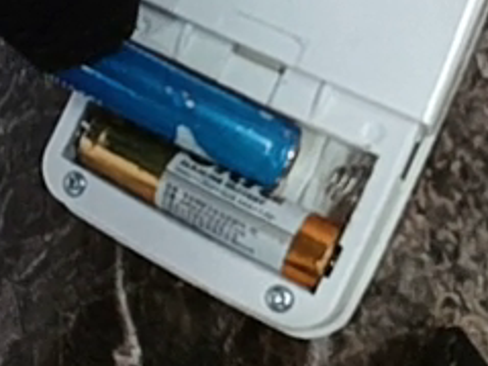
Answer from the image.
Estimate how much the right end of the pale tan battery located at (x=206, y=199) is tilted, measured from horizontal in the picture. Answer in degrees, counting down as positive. 28
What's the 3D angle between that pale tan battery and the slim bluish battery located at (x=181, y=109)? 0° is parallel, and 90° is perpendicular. 6°
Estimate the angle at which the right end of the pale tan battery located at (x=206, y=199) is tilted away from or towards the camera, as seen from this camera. 20° towards
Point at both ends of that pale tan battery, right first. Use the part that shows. (x=333, y=264) and (x=83, y=129)
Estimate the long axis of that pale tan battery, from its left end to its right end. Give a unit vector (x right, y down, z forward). [0.85, 0.44, -0.30]
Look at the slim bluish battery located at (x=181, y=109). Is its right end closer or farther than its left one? closer
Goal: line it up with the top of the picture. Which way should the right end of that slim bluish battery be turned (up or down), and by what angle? turn it 26° up
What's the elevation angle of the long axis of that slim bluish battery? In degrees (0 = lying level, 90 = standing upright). 5°
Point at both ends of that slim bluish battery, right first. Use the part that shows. (x=292, y=161) and (x=72, y=53)
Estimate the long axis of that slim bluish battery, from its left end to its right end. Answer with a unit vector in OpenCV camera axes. [0.89, 0.42, -0.19]
